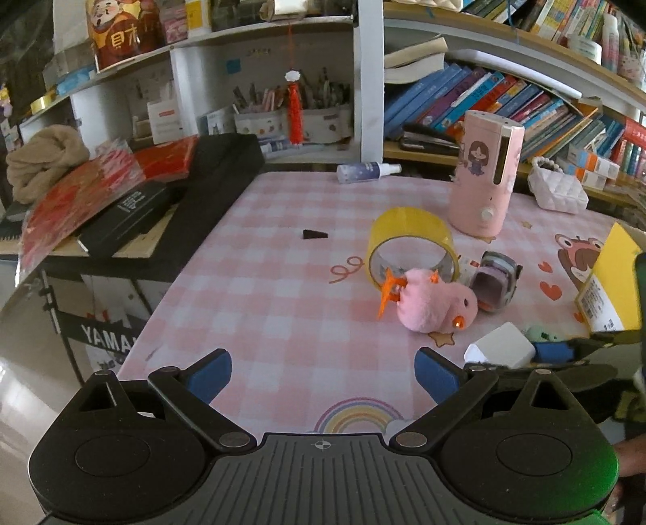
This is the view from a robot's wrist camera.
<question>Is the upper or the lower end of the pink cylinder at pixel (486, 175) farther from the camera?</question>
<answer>lower</answer>
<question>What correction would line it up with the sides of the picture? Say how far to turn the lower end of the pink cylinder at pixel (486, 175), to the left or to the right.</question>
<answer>turn it 13 degrees right</answer>
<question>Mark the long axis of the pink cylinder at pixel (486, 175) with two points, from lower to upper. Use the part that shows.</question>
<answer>(471, 235) and (497, 115)</answer>
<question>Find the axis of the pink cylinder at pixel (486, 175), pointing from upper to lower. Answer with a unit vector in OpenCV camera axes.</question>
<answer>[0.03, 0.78, 0.62]</answer>
